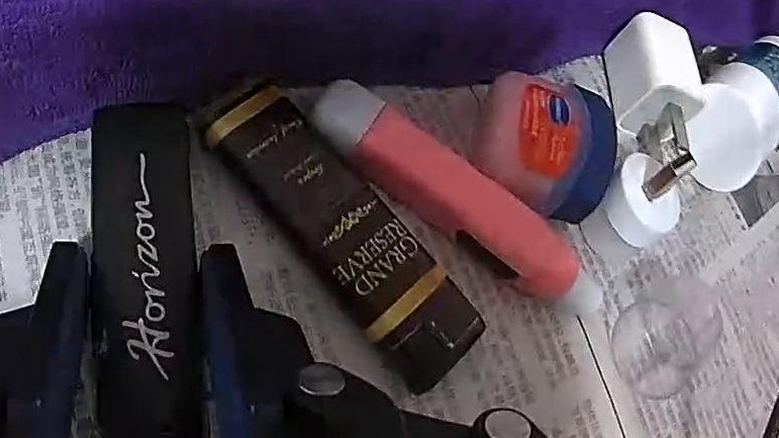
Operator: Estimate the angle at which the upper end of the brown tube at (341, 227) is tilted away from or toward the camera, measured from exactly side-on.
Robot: away by 4 deg
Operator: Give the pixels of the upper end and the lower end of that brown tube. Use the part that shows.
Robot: (218, 94) and (460, 362)
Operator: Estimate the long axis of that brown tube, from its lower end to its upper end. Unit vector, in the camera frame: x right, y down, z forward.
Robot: (-0.68, -0.73, 0.03)
